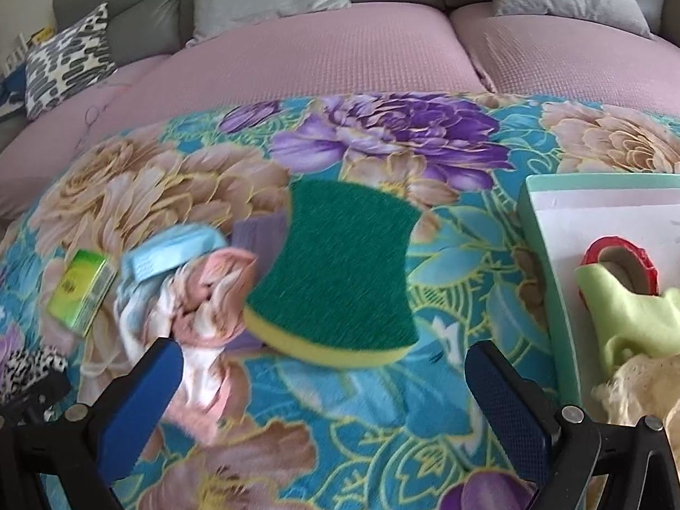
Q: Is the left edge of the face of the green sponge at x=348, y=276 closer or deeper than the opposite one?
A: closer
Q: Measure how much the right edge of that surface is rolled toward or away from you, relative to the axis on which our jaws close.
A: away from me by 6 degrees
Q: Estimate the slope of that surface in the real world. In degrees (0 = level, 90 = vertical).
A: 18 degrees
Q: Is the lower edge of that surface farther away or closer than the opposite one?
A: closer
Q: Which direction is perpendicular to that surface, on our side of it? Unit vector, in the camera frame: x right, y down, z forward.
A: [0.15, -0.57, -0.81]
